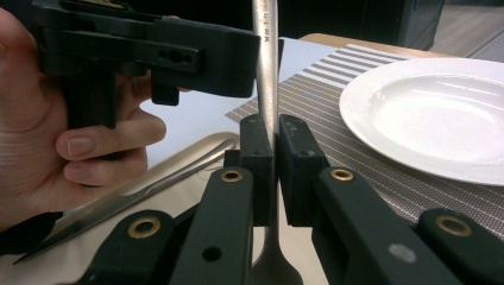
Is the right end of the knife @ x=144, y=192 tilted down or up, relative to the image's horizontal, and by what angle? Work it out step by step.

Ends: right x=236, y=145; left x=12, y=260
Result: 27° up

